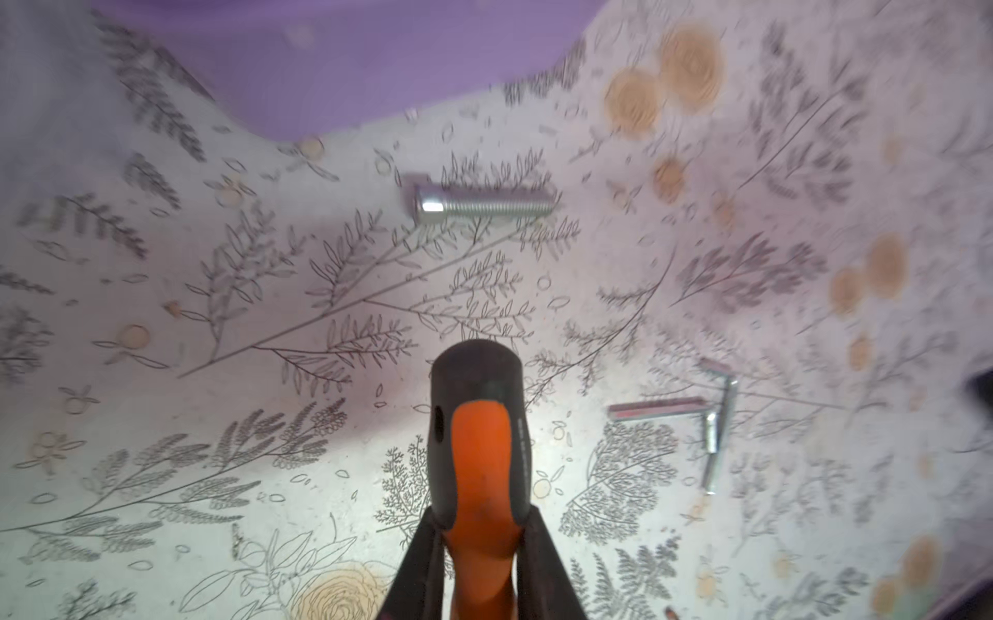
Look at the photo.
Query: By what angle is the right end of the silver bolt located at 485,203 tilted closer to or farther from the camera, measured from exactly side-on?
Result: 24 deg farther
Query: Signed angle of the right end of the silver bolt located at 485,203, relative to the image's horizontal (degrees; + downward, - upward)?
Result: 0
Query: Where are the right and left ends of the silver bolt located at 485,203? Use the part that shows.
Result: 555,203 and 414,203
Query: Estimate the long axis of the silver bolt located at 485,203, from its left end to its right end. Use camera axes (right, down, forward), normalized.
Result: (0.90, -0.11, 0.41)
